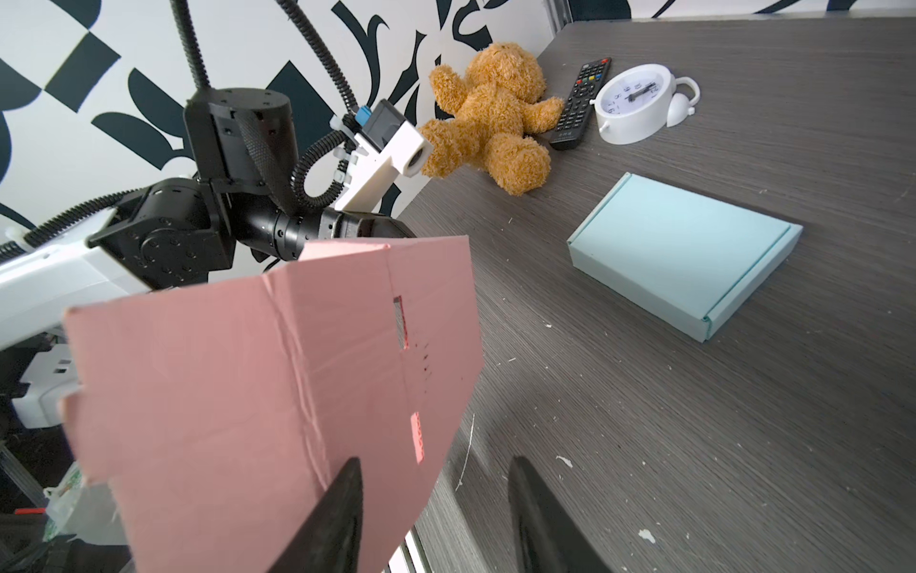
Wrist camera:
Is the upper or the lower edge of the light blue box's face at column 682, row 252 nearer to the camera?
lower
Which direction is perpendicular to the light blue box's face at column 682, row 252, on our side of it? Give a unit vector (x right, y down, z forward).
[-0.50, -0.47, -0.73]
